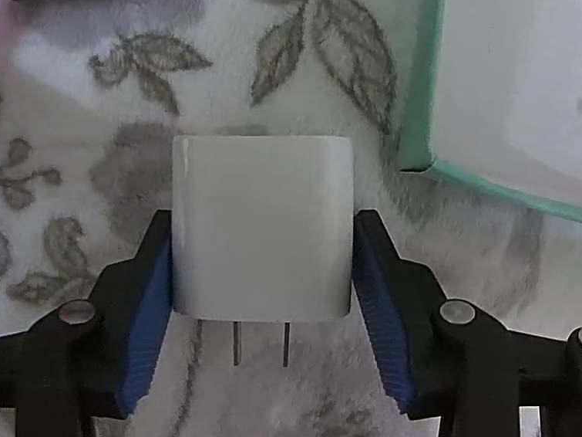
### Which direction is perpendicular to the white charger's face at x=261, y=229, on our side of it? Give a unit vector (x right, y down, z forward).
x=0.04, y=0.10, z=-0.99

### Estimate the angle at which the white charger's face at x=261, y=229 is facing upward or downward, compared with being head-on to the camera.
7 degrees downward

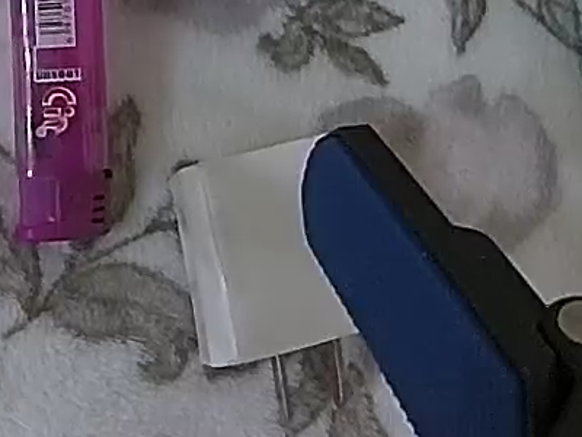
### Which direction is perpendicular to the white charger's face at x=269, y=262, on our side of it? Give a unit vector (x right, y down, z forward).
x=0.30, y=-0.08, z=-0.95

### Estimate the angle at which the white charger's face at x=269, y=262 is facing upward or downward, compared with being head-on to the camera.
2 degrees upward

